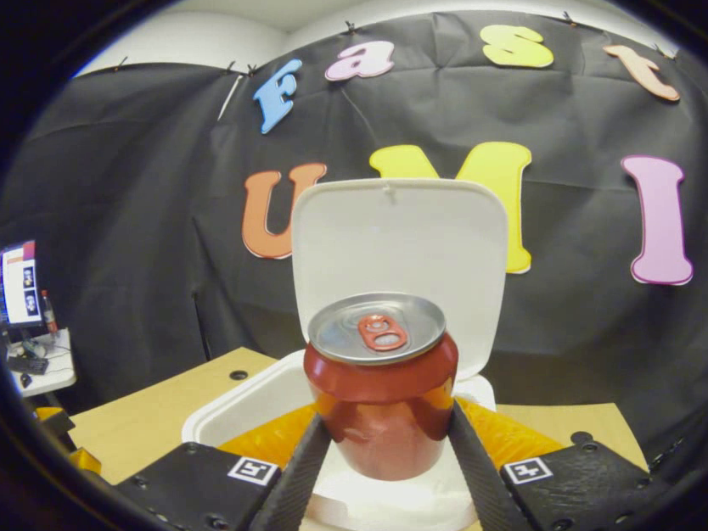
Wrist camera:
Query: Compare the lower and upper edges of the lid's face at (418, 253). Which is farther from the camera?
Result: the lower edge
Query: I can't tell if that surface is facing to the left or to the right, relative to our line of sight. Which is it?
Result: to the left
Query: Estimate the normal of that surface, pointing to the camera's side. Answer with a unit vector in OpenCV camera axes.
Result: (-0.42, 0.20, -0.89)
